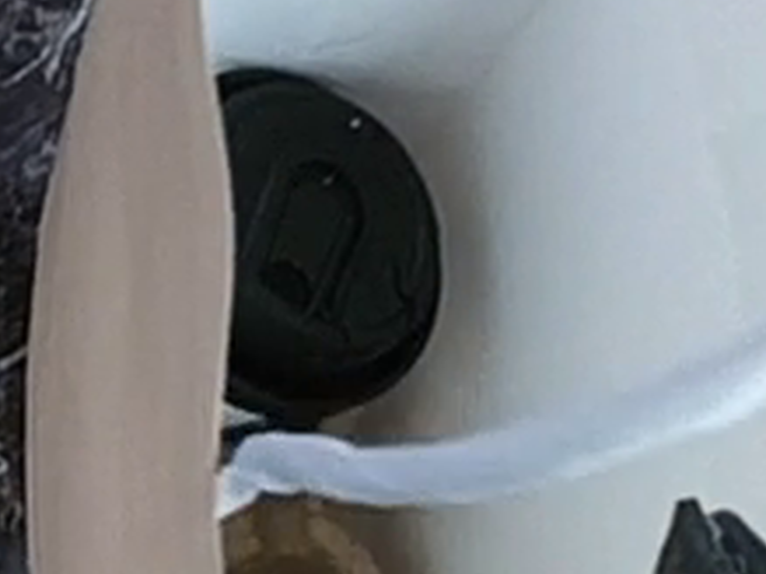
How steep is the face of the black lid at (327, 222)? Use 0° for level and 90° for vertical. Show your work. Normal (right, down, forward): (0.47, -0.23, -0.85)
Up: (0.32, -0.35, -0.88)
Result: 11 deg
